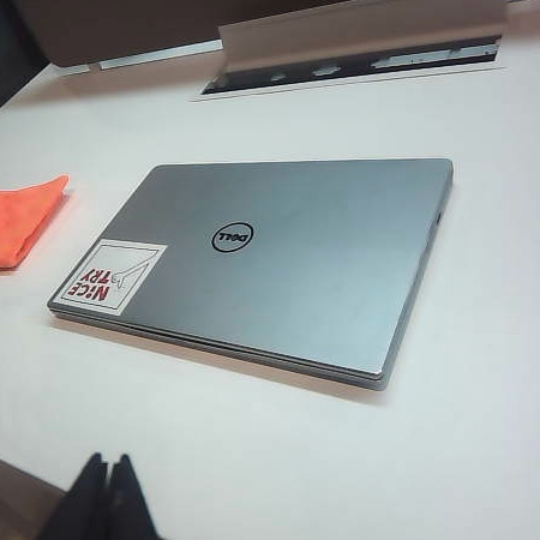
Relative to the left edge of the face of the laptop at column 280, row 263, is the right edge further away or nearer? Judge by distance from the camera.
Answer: nearer
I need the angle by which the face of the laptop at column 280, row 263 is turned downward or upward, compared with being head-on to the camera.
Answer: upward by 46°
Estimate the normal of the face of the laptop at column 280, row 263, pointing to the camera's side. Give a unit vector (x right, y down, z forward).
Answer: x=-0.26, y=-0.69, z=-0.68
